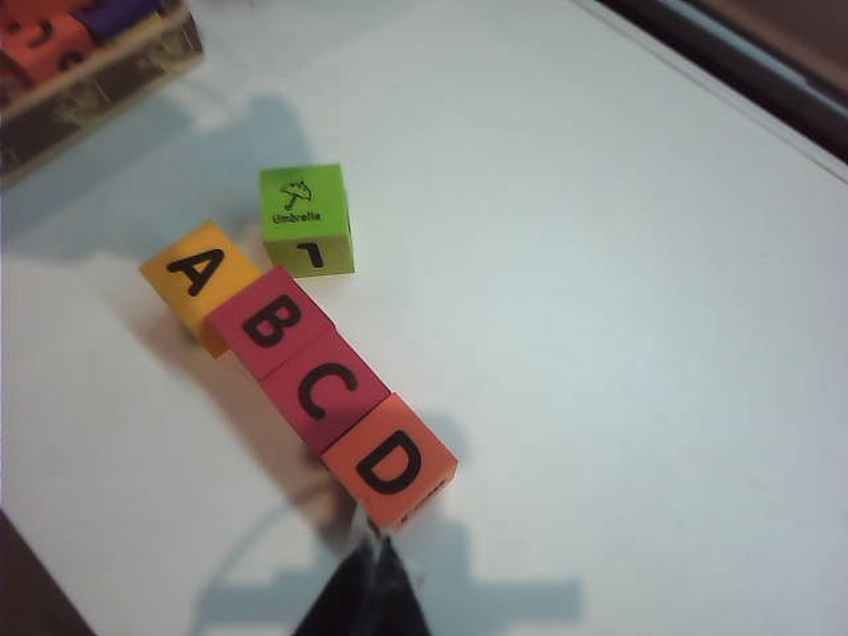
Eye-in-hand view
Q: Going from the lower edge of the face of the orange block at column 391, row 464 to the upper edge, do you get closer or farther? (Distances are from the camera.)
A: Farther.
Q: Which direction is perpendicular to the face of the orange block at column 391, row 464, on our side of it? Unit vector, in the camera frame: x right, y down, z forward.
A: x=0.02, y=-0.39, z=-0.92
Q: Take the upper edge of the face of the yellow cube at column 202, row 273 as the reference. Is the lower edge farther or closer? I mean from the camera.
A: Closer.
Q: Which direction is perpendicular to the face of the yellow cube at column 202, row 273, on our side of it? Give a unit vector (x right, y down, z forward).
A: x=0.02, y=-0.39, z=-0.92
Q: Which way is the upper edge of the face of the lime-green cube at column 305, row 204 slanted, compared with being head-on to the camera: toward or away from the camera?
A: Away.
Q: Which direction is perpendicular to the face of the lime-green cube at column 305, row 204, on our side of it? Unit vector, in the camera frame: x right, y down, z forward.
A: x=0.02, y=-0.39, z=-0.92
